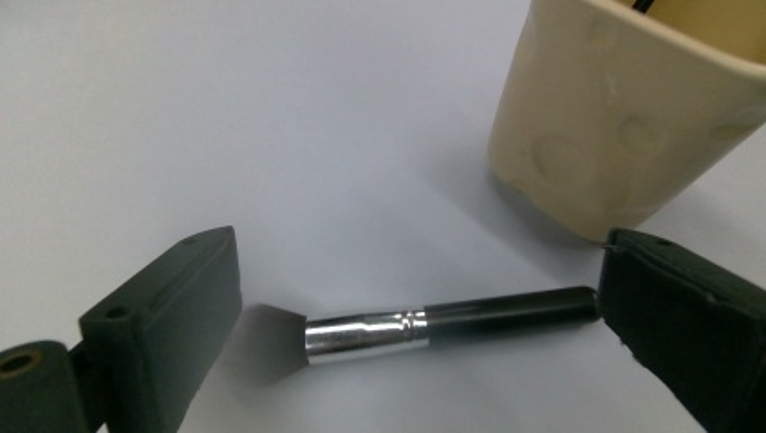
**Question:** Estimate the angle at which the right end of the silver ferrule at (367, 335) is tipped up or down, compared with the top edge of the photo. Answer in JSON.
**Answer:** {"direction": "up", "degrees": 9}

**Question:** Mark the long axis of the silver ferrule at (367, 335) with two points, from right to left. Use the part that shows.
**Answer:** (427, 326) and (305, 345)

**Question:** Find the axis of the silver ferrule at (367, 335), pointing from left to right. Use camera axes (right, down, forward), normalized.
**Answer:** [0.99, -0.13, 0.09]

